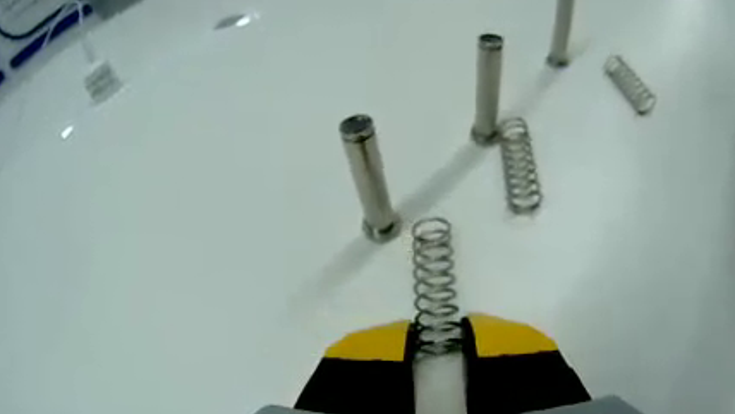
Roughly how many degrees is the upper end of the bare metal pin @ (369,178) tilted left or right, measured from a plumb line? Left by 1 degree
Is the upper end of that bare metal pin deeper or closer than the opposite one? Closer
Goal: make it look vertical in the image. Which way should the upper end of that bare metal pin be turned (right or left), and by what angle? Turn it right by 15 degrees
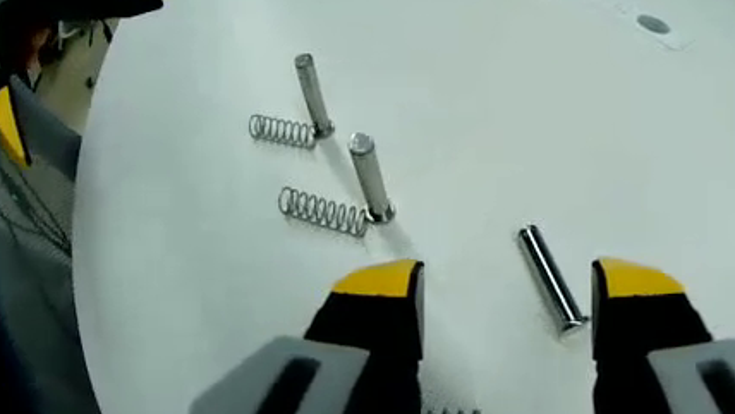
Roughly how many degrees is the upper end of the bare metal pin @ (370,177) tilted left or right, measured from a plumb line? Left by 1 degree
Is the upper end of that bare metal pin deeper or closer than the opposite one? Closer
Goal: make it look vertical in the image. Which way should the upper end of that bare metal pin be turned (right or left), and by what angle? Turn it right by 17 degrees
